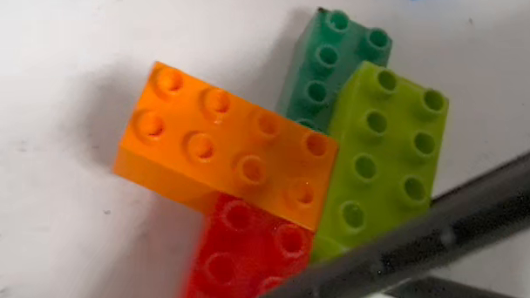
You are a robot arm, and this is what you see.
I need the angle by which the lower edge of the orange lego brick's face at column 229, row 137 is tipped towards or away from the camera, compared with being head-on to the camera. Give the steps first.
Normal (right, down, forward): (0.28, -0.42, -0.86)
Result: 27 degrees towards

